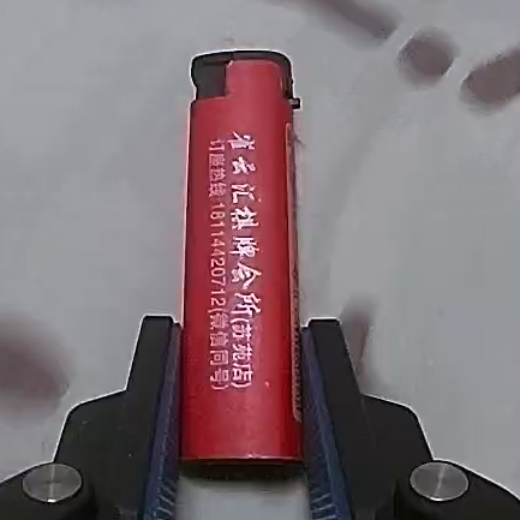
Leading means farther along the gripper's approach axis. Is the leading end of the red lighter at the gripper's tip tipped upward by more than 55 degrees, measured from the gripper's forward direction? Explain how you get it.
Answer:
Ends: upper 236,51; lower 240,461
Axis, lower to upper (right, down, forward): x=-0.02, y=-0.90, z=0.44
Fingers: x=-0.03, y=-0.39, z=0.92
Result: No
